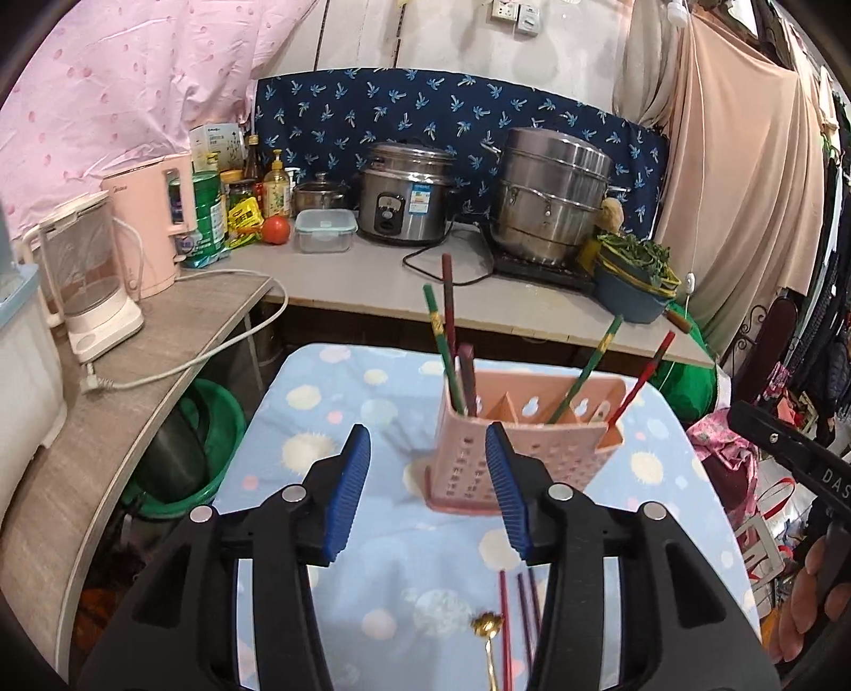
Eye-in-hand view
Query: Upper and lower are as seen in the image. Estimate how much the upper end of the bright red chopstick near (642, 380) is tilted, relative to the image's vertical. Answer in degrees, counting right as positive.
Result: 35
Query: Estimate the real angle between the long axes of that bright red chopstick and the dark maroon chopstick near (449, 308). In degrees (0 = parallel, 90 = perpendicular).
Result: 38 degrees
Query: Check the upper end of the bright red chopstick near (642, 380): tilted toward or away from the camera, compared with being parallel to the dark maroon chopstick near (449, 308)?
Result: Away from the camera
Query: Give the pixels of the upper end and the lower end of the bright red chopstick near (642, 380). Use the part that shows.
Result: (673, 331) and (607, 427)
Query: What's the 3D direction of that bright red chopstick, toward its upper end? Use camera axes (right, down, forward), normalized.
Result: x=0.55, y=-0.80, z=-0.22
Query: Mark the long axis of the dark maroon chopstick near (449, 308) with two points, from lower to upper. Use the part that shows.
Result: (453, 363) and (445, 253)
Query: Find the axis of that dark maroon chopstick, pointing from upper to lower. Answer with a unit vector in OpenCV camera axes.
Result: x=0.07, y=0.98, z=0.17
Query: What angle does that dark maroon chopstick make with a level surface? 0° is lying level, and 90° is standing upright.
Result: 63 degrees
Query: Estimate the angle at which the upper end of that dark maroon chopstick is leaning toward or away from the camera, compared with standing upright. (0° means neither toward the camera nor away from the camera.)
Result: Away from the camera by 24 degrees
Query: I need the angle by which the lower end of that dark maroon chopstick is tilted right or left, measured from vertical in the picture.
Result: Right by 4 degrees
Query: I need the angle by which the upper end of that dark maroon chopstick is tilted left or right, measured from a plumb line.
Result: Left by 15 degrees
